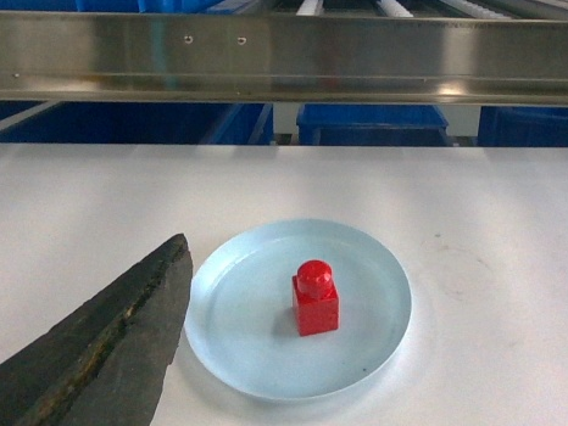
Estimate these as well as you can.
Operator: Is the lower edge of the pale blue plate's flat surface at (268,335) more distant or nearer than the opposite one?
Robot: Nearer
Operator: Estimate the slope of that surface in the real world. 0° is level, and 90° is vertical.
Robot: 2 degrees
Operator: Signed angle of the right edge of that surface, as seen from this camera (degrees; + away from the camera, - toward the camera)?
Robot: -5
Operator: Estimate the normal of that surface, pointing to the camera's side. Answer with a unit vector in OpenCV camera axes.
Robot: (-0.04, -0.77, -0.64)
